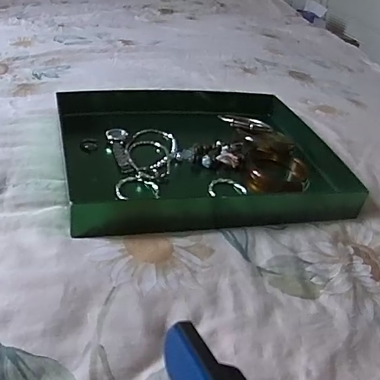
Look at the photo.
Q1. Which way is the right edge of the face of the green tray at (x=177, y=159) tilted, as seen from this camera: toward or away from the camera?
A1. Away.

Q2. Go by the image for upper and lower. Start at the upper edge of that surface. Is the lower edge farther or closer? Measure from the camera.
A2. Closer.

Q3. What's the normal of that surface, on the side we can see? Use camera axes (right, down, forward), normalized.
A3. [0.16, -0.79, -0.59]

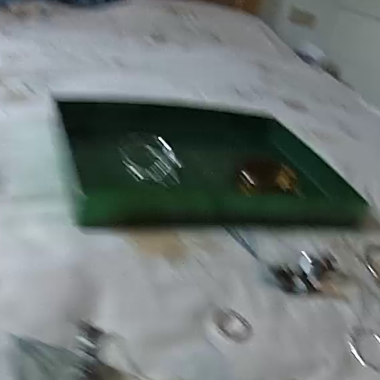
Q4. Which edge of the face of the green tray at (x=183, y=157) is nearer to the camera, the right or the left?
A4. The left edge.

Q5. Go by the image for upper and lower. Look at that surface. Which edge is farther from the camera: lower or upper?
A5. The upper edge.

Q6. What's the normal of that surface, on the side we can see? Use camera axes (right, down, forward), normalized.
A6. [0.23, -0.84, -0.49]

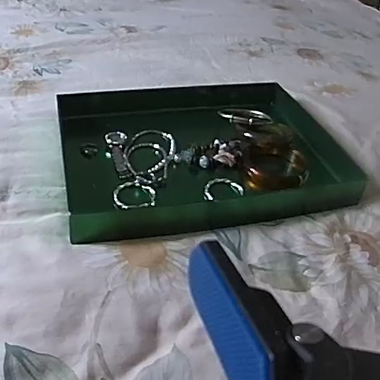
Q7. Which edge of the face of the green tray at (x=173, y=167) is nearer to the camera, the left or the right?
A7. The left edge.

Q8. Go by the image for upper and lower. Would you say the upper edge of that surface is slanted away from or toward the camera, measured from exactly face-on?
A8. Away.

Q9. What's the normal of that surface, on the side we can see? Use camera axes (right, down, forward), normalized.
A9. [0.12, -0.77, -0.63]

